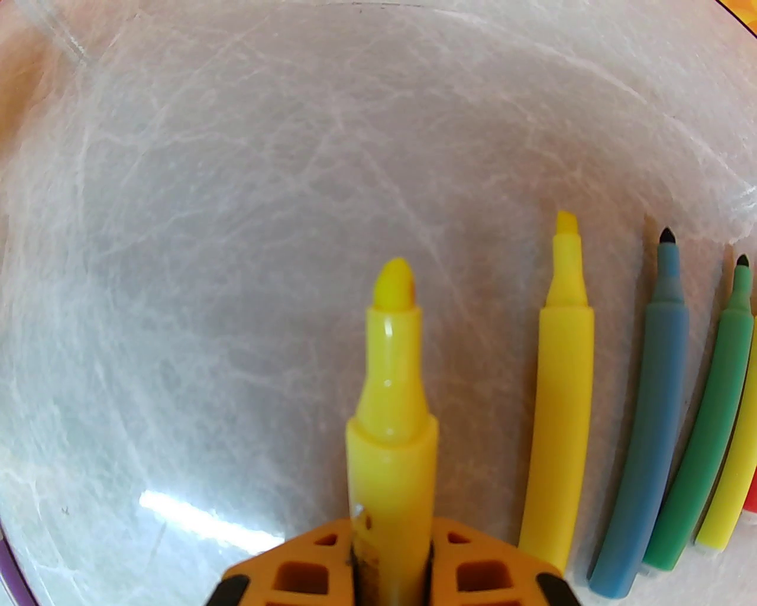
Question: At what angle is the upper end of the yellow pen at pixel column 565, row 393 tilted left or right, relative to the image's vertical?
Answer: 4 degrees right.

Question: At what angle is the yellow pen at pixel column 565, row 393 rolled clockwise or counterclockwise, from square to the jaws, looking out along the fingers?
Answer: 4 degrees clockwise.

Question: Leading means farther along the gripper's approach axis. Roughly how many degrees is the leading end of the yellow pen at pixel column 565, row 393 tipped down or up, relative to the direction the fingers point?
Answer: 59 degrees up.

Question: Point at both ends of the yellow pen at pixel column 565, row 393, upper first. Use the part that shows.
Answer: column 563, row 211 and column 538, row 570

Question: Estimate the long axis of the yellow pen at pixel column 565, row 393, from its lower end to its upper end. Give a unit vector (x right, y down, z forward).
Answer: [0.05, -0.99, 0.12]

